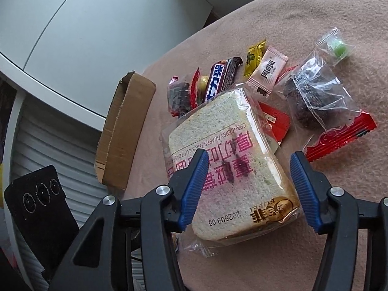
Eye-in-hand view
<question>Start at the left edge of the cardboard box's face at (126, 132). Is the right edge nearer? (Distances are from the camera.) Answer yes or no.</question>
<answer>no</answer>
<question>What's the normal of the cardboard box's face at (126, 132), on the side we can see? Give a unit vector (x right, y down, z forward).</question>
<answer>[0.66, 0.20, -0.73]</answer>
